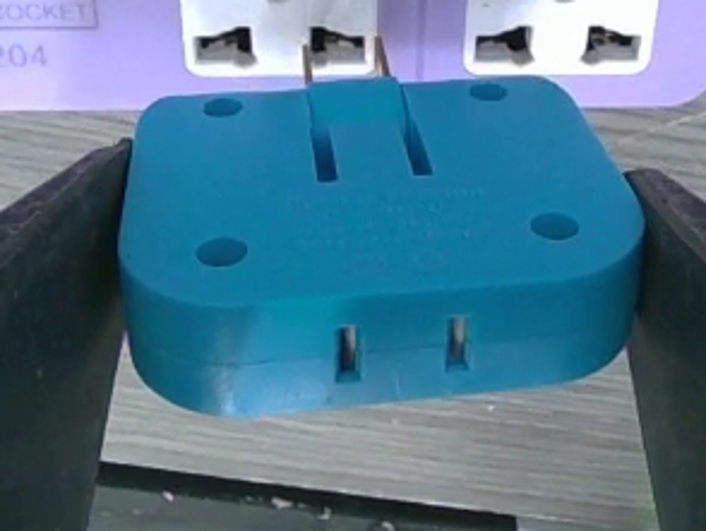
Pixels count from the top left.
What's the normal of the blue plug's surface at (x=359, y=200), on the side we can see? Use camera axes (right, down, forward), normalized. x=0.00, y=-0.76, z=-0.65
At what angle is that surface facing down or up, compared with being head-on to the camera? 53° up.
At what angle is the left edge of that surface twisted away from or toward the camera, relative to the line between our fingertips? 1° toward.
